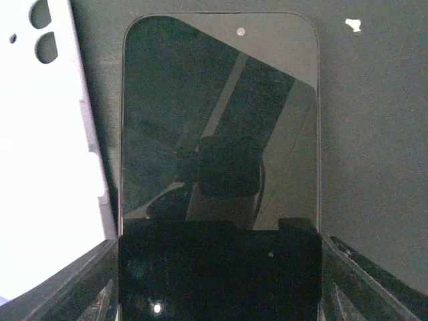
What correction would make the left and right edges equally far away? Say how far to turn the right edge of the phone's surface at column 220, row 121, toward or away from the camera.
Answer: 0 degrees
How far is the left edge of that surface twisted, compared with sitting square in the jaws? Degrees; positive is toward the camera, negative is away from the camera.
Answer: -1
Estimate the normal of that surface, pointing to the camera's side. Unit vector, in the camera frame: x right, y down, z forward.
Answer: x=-0.03, y=-0.04, z=-1.00
